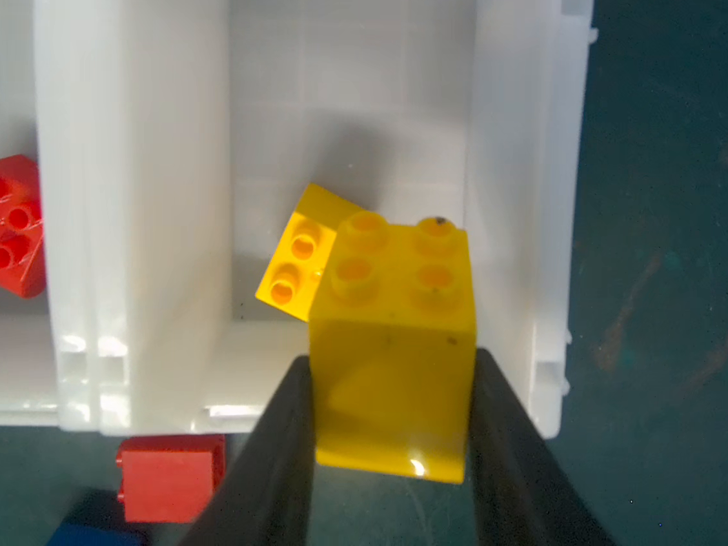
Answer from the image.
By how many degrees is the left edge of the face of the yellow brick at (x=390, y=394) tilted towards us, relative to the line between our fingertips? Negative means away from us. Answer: -5
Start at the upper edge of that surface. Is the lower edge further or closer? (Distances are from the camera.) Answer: Further.
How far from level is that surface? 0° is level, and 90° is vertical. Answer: 9°.
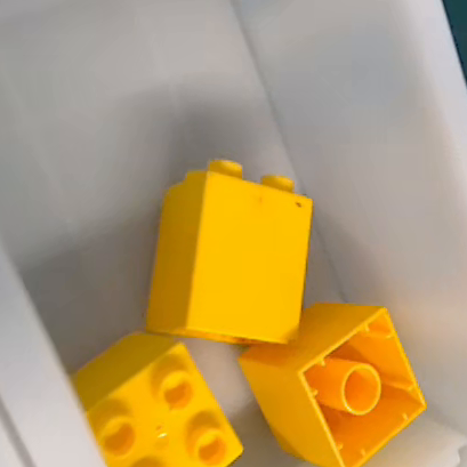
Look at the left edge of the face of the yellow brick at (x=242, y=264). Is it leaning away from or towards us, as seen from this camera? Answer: Towards.
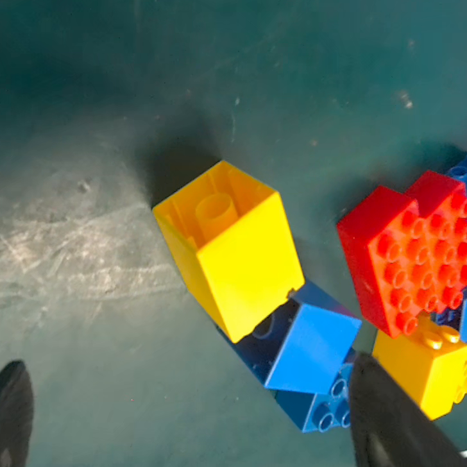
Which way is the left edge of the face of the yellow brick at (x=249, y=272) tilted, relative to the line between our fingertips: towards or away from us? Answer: Towards.
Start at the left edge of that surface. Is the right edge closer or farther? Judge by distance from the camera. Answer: Farther.
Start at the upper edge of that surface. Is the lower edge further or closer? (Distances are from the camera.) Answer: Further.
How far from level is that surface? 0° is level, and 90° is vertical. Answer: 2°.
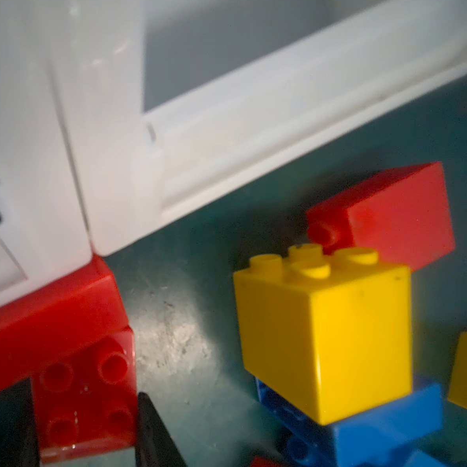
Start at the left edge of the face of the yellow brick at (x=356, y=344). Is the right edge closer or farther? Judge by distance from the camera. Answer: Farther.
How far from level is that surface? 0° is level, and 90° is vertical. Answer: 4°.
